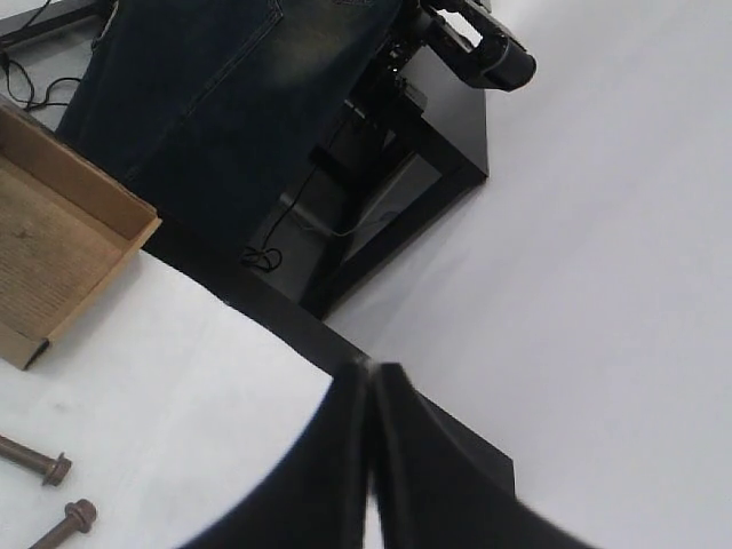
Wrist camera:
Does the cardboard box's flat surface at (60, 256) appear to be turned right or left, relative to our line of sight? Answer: Right
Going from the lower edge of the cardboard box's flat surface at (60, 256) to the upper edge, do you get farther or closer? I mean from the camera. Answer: Farther
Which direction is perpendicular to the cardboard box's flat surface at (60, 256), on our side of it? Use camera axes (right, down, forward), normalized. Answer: x=0.62, y=-0.57, z=-0.54
